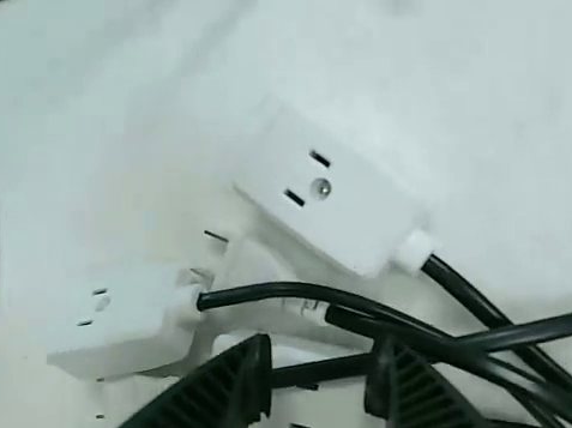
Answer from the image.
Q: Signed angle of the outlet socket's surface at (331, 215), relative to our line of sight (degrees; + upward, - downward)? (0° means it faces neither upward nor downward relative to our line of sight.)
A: 5
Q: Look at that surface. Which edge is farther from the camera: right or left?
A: left
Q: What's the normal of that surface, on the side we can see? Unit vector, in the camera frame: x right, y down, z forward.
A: (-0.40, -0.08, -0.91)
